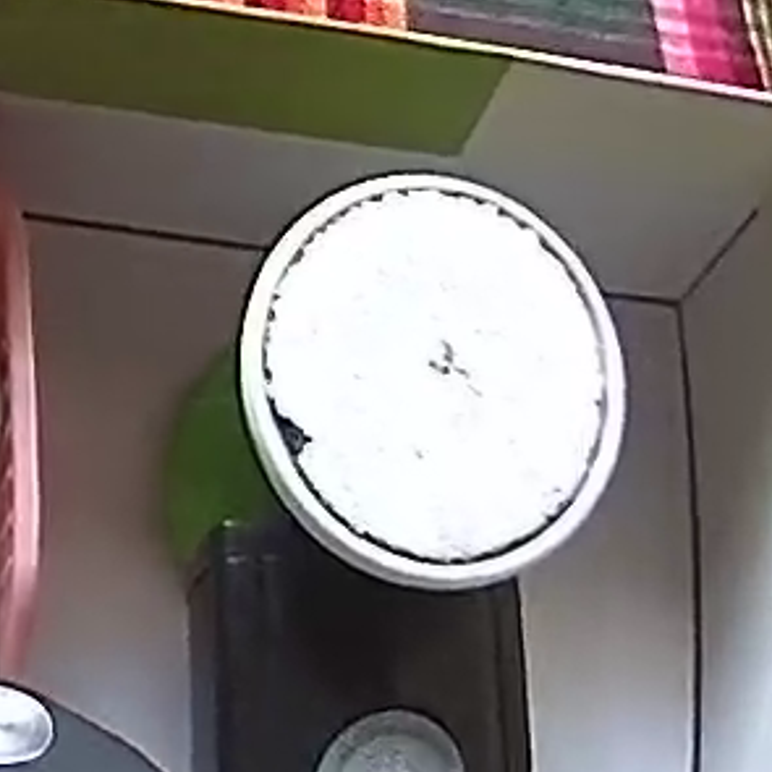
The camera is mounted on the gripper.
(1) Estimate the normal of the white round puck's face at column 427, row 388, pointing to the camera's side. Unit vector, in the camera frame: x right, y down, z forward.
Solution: (0.33, -0.36, -0.87)
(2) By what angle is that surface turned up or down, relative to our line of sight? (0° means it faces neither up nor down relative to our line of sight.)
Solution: Up by 22 degrees
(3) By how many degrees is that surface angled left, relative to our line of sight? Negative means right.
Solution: -22
